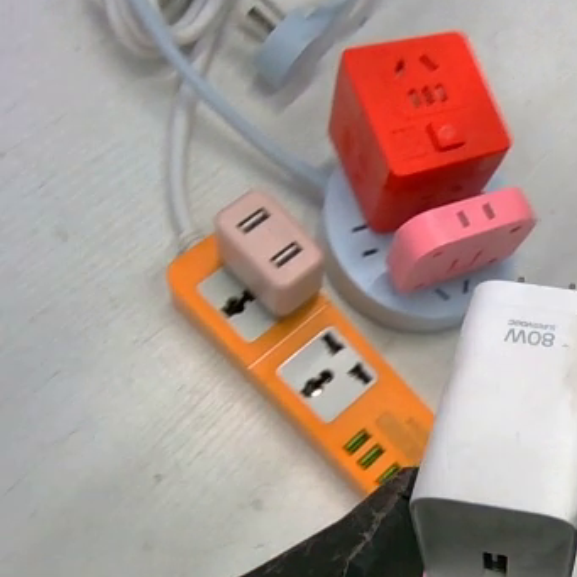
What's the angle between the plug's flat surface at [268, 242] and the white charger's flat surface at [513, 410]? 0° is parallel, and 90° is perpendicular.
31 degrees.
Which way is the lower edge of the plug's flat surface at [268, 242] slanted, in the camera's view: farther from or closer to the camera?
Closer.
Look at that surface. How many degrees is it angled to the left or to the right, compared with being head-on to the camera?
0 degrees.
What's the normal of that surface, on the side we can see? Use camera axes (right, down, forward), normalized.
(0.02, -0.32, -0.95)
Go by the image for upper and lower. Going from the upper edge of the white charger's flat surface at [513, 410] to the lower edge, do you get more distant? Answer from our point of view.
No.
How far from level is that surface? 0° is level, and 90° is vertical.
33 degrees.
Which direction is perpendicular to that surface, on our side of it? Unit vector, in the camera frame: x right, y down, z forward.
(-0.23, -0.70, -0.68)
